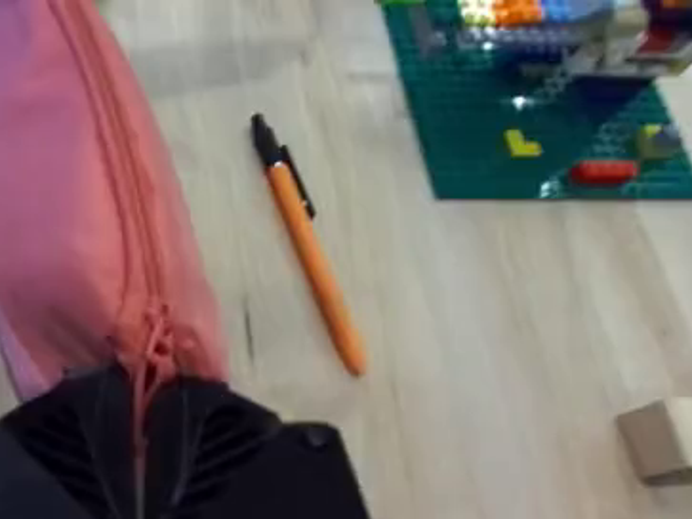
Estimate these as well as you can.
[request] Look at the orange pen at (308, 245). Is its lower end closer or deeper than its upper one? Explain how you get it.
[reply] Ends: lower (358, 375); upper (257, 113)
Axis, upper to lower (right, down, forward): x=0.35, y=0.88, z=-0.33
Result: Closer.
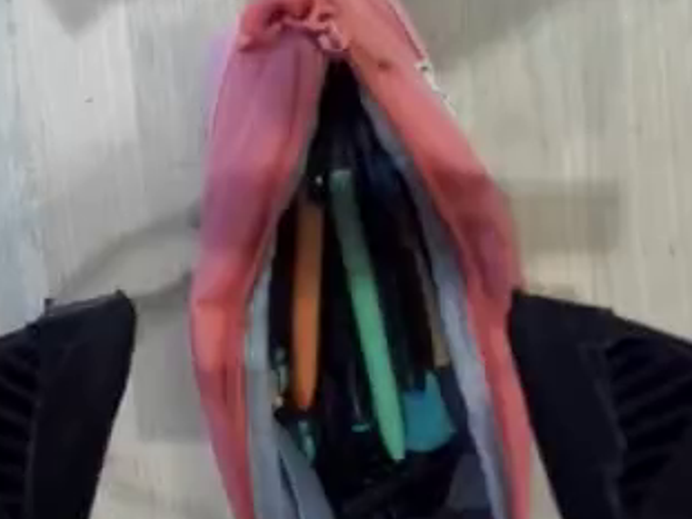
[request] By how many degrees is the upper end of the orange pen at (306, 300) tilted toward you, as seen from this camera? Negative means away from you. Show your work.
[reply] Ends: upper (311, 192); lower (301, 408)
Axis, lower to upper (right, down, forward): x=0.05, y=-0.98, z=-0.19
Result: 14
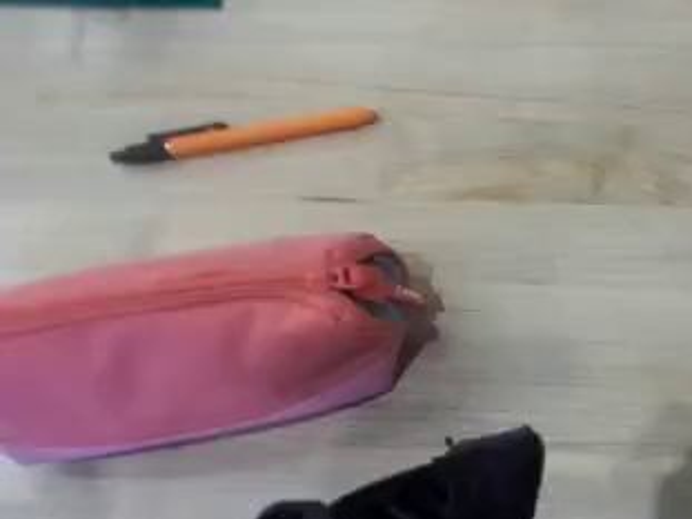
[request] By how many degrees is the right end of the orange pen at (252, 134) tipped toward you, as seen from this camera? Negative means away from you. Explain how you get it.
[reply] Ends: right (377, 116); left (110, 154)
Axis, left to right (right, down, forward): x=0.92, y=-0.18, z=-0.36
Result: 25
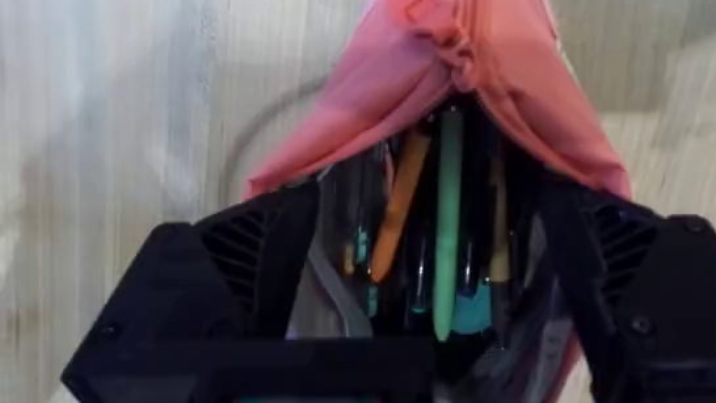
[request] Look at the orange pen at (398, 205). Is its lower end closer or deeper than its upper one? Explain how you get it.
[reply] Ends: lower (375, 281); upper (420, 132)
Axis, upper to lower (right, down, forward): x=-0.24, y=0.91, z=0.34
Result: Deeper.
